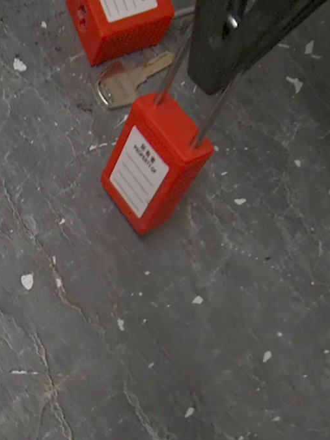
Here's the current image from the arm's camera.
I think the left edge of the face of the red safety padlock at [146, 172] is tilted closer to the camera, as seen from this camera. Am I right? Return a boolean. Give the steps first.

Normal (right, down, forward): (-0.63, 0.35, -0.69)
Result: False

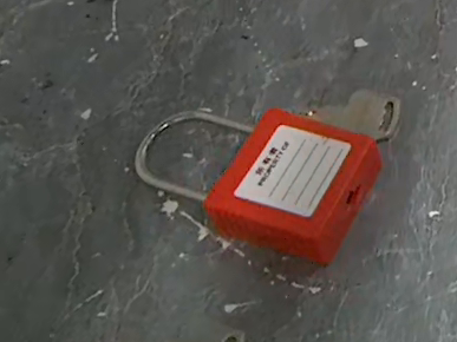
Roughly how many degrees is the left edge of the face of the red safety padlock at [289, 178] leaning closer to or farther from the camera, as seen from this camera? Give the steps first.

Normal (right, down, forward): (-0.29, -0.50, -0.82)
Result: 16 deg farther

